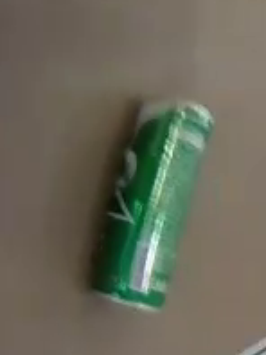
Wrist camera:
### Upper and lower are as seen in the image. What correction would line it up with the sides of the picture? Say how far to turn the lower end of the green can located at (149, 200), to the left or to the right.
turn it 14 deg to the right

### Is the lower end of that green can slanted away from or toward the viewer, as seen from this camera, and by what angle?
7 deg toward the viewer

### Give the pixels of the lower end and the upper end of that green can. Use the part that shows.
(126, 304) and (179, 98)

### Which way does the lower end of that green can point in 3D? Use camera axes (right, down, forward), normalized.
x=-0.27, y=0.95, z=-0.15

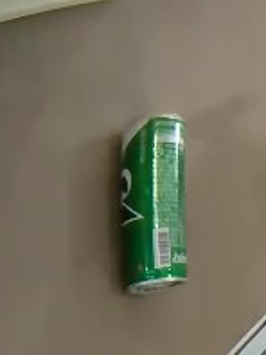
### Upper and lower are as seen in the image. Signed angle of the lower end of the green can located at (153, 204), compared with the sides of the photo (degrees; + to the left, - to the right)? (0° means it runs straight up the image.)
2

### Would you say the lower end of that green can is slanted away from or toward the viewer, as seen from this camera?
toward the viewer

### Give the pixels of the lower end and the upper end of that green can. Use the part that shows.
(153, 291) and (158, 117)

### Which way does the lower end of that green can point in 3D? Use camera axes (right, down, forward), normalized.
x=0.01, y=0.96, z=-0.27

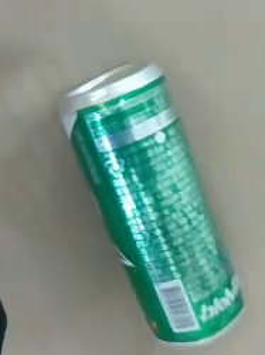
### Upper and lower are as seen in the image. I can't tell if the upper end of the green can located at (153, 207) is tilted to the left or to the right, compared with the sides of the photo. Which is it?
to the left

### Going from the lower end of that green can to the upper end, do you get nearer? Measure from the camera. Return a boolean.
true

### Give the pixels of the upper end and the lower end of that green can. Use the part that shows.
(99, 75) and (207, 341)

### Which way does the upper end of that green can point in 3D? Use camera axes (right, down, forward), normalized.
x=-0.36, y=-0.87, z=-0.33

